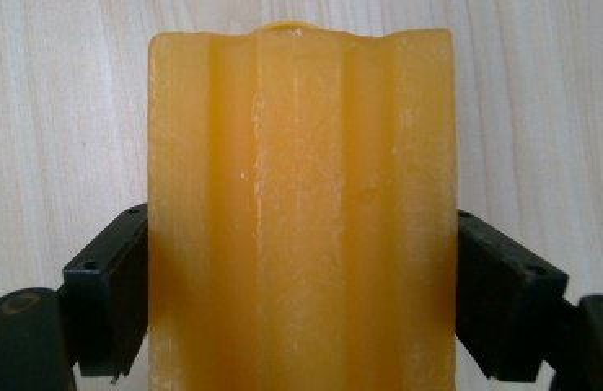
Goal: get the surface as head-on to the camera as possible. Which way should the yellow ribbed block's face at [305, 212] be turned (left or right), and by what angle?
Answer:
Turn it 6 deg left.
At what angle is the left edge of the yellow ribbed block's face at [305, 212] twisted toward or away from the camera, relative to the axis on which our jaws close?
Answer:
2 deg away from the camera.
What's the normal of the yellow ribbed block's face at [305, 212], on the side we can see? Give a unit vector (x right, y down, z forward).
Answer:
x=0.10, y=-0.02, z=-0.99
